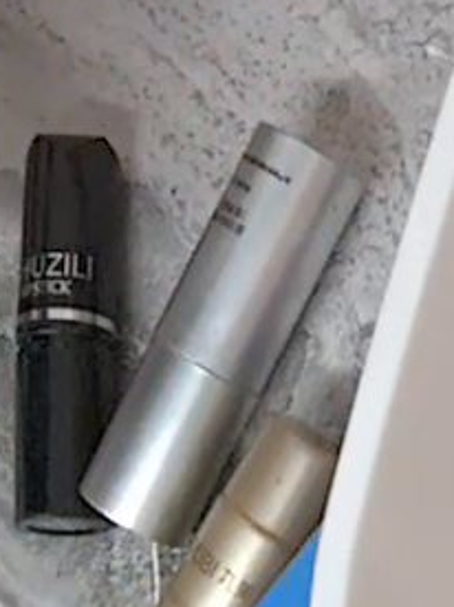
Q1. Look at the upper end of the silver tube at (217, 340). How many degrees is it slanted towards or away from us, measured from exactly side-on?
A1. 4 degrees towards

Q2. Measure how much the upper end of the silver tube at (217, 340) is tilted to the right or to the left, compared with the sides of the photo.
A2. 27 degrees right

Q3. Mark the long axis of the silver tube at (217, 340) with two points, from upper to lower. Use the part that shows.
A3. (315, 147) and (121, 530)

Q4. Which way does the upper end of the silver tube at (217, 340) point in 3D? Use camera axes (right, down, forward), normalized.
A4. [0.48, -0.88, -0.04]

